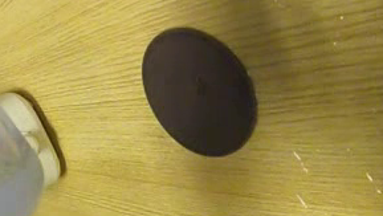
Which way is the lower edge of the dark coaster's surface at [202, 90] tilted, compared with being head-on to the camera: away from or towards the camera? away
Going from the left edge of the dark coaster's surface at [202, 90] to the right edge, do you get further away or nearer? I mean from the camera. nearer
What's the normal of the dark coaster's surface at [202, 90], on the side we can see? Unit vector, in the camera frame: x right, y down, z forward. (-0.58, 0.38, -0.72)
